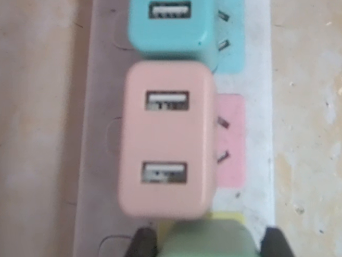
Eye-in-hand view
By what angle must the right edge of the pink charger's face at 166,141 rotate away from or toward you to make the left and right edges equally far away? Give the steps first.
Normal (right, down, forward): [-0.11, -0.02, -0.99]
Result: Turn it 7° away from me

